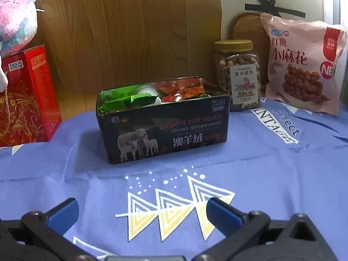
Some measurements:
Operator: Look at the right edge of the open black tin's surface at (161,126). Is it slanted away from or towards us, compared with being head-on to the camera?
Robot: away from us
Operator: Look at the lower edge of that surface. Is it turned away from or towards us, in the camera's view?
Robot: away from us
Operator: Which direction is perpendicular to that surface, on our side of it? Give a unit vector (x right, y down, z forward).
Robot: x=0.29, y=0.45, z=-0.85
